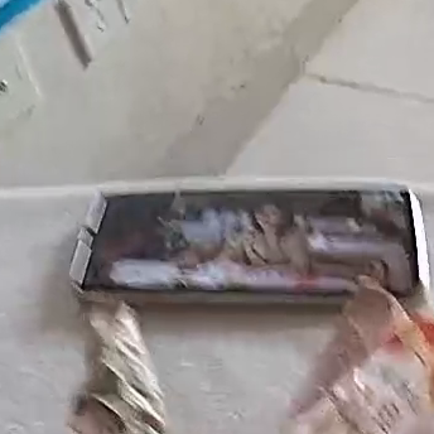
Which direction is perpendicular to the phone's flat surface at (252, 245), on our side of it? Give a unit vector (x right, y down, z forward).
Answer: [-0.15, -0.75, -0.64]
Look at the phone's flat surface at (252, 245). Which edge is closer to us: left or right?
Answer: the right edge
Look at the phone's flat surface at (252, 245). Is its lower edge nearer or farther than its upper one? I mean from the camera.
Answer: nearer
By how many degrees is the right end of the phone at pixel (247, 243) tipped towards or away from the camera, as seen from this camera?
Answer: 7° towards the camera
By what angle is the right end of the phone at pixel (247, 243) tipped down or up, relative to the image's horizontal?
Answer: 2° up
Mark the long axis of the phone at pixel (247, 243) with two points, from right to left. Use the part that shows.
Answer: (424, 240) and (68, 251)
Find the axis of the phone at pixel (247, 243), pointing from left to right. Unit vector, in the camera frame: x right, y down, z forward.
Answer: [0.99, -0.07, -0.15]
